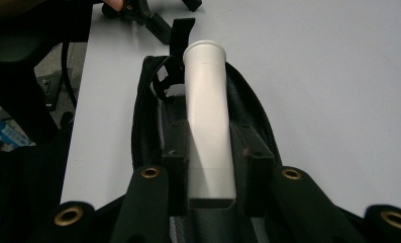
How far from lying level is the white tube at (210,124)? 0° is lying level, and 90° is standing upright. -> 3 degrees.
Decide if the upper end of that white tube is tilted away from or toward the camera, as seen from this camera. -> Away from the camera.
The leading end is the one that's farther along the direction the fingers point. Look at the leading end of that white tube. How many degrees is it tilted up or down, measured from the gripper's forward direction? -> 40 degrees up.
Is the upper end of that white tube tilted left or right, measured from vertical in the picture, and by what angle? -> 2 degrees left.
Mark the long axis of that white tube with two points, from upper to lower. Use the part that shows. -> (206,40) and (213,208)
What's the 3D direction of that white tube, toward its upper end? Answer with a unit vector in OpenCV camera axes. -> [-0.01, -0.84, 0.55]
